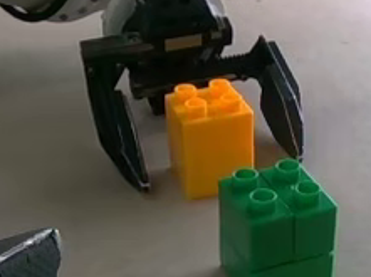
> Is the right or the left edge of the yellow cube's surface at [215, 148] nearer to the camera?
Left
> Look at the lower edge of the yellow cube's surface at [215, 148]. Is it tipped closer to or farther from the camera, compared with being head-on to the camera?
Farther
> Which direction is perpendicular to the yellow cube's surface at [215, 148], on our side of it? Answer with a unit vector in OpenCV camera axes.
(0.25, 0.46, -0.85)
